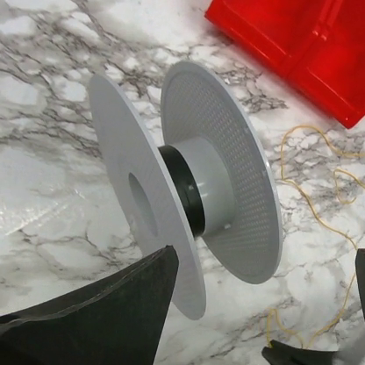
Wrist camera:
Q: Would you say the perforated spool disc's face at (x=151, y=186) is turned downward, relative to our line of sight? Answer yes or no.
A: Yes
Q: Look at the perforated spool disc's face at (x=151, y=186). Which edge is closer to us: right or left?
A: Right
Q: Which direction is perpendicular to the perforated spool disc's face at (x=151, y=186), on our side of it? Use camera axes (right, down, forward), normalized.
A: (-0.90, 0.33, -0.29)
